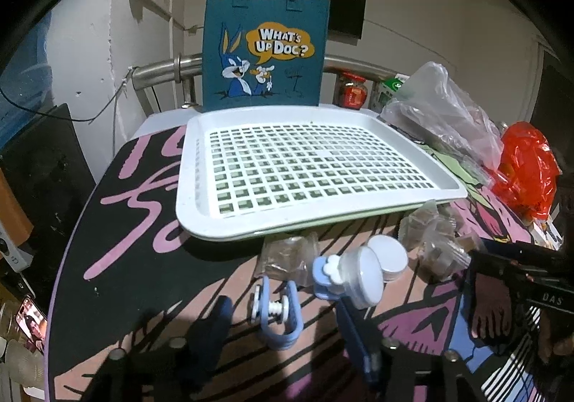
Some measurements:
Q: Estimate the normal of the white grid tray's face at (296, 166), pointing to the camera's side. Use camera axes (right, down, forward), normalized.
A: [0.09, -0.78, -0.63]
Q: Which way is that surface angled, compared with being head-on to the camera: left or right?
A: right
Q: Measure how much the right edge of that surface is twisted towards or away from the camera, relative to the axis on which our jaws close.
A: 4° away
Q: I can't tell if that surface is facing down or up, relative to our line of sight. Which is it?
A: up
